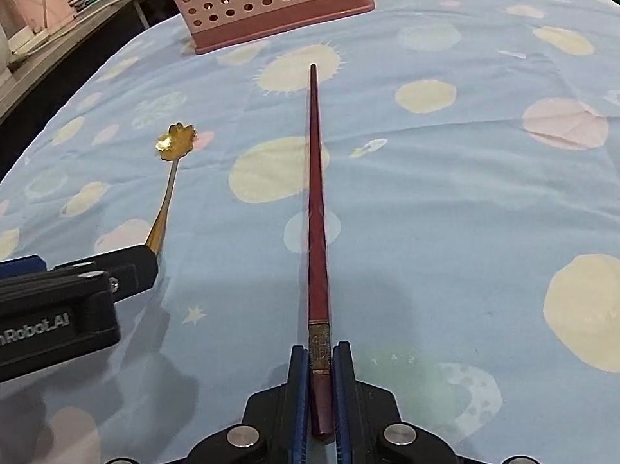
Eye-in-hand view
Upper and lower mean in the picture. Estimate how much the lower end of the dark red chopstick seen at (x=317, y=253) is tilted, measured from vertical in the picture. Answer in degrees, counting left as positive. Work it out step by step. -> Ends: lower (x=323, y=442); upper (x=312, y=63)
Result: -2
